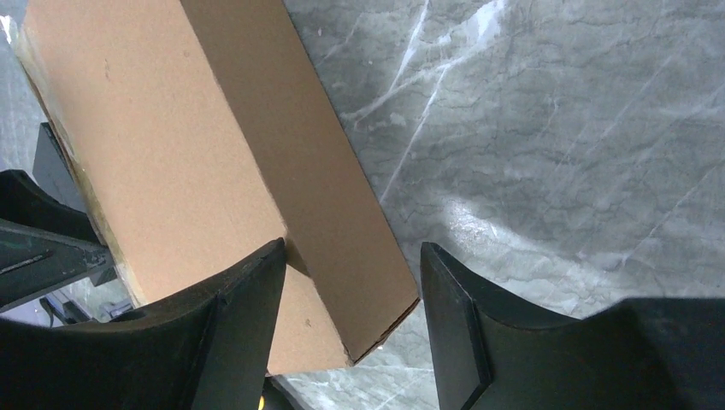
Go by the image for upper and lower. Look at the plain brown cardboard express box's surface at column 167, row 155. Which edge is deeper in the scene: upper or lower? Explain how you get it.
Normal (right, down, forward): (-0.57, 0.27, -0.78)
Result: Lower.
